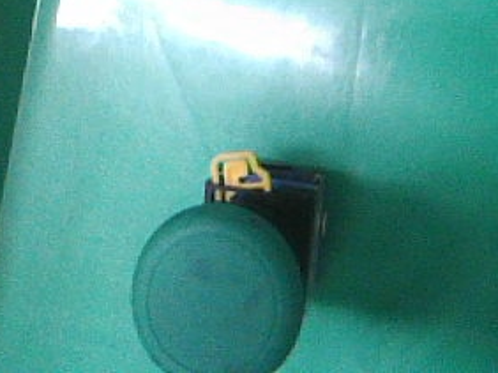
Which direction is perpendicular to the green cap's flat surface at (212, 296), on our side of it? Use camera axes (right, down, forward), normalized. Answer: (-0.12, 0.14, -0.98)
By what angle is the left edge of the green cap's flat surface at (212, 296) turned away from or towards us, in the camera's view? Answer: 9 degrees away.
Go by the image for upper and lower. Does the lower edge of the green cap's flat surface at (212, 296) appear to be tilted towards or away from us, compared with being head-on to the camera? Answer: Away.
